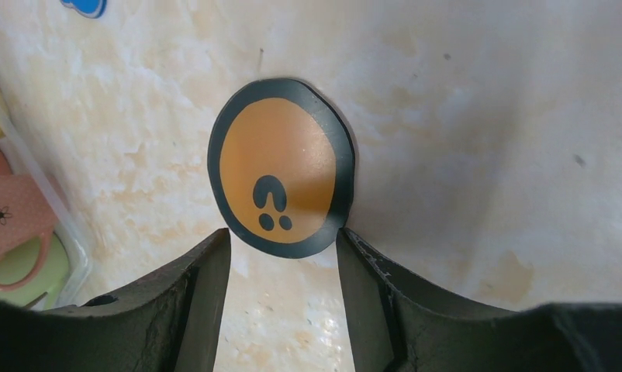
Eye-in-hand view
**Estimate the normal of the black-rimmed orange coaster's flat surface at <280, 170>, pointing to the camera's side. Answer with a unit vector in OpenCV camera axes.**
(-0.49, 0.29, -0.82)

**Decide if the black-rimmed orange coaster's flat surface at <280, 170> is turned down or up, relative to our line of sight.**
Down

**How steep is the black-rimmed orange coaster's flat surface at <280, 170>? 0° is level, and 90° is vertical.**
2 degrees

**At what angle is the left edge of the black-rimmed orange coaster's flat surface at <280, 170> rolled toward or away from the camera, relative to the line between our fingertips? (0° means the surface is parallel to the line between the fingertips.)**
Away from the camera by 33 degrees

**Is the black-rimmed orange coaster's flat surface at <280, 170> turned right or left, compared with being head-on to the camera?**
Left

